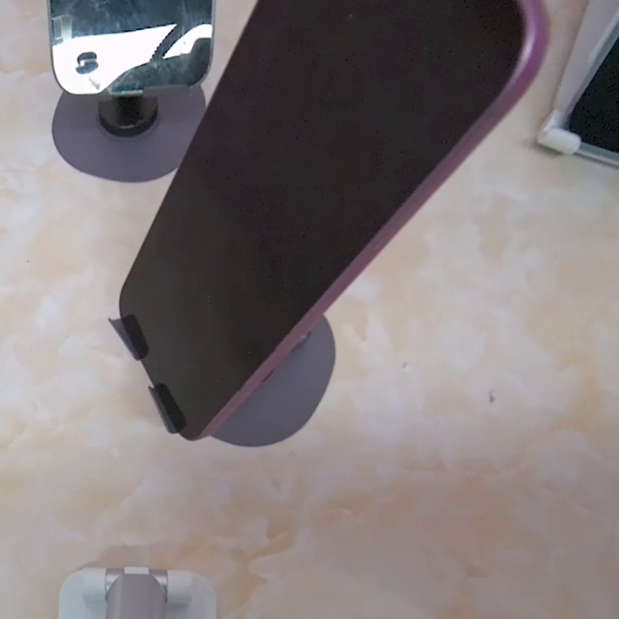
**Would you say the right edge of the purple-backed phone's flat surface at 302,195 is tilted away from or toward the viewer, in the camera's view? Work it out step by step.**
Normal (right, down, forward): (-0.63, 0.07, -0.78)
Result: toward the viewer

